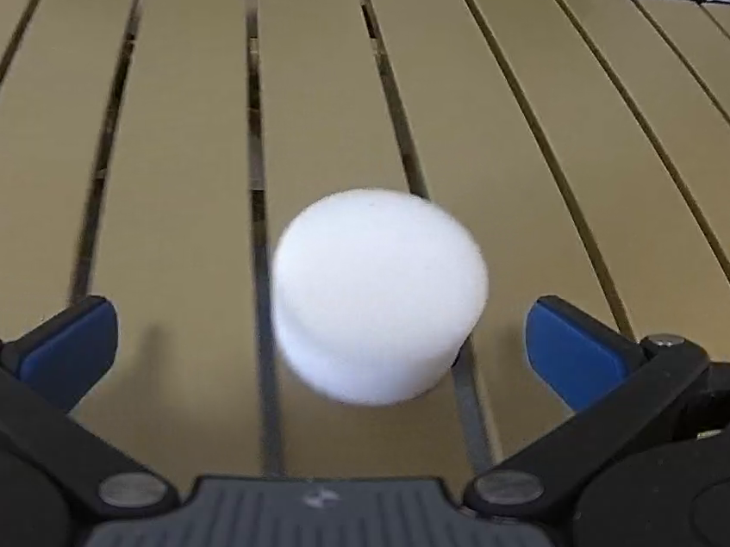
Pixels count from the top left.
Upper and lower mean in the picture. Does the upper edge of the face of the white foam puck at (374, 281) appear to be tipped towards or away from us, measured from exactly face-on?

away

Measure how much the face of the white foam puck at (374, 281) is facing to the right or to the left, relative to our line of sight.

right by 8 deg

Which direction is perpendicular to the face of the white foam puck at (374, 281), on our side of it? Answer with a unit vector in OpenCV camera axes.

(0.11, -0.51, -0.86)

